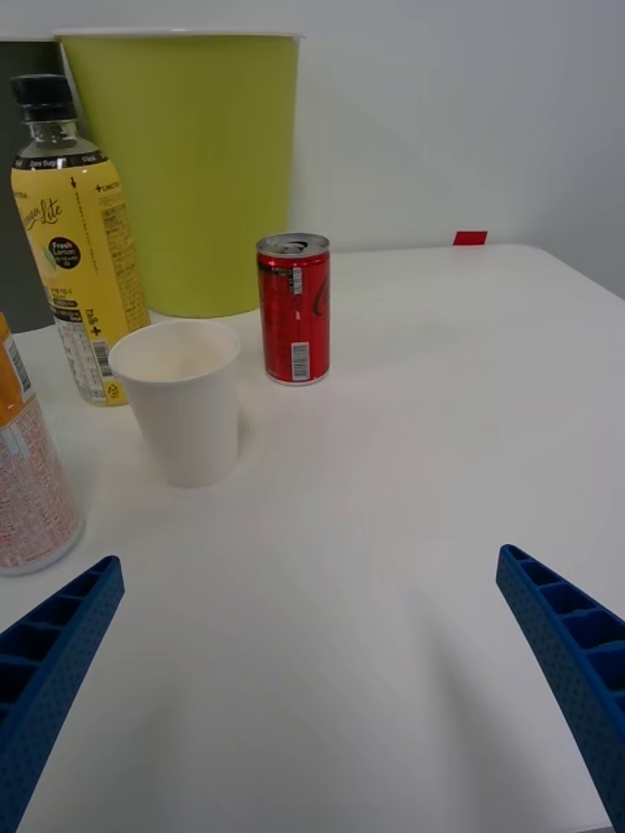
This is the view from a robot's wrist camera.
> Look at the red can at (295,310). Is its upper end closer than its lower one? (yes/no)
yes
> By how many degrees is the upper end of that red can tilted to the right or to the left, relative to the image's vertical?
left by 5 degrees
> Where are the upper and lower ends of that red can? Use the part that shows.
(288,233) and (302,383)
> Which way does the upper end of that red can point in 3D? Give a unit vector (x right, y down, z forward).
(-0.07, -0.80, -0.59)
